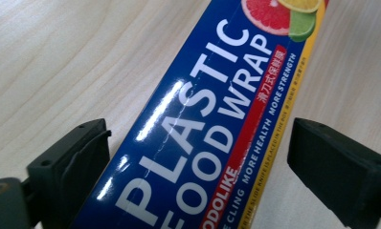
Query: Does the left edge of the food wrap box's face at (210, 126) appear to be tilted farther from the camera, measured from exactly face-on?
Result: no
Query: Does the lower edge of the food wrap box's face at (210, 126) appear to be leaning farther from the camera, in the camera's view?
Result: no
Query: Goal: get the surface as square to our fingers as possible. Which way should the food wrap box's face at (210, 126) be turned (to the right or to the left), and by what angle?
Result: turn it to the left by 7°
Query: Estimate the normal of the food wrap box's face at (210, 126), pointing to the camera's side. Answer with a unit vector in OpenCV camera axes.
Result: x=0.16, y=-0.26, z=-0.95
